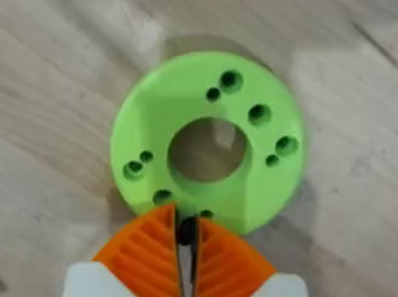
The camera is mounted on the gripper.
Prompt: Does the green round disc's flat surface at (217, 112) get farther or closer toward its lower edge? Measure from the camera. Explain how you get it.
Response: Normal (right, down, forward): [0.08, 0.25, -0.96]
Result: farther

